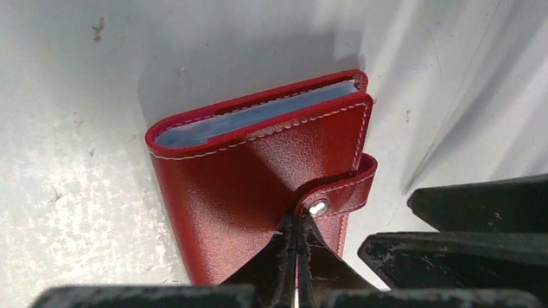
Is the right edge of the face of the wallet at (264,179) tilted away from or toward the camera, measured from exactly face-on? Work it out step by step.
Normal (right, down, forward): [0.43, 0.53, -0.73]
Result: Away.

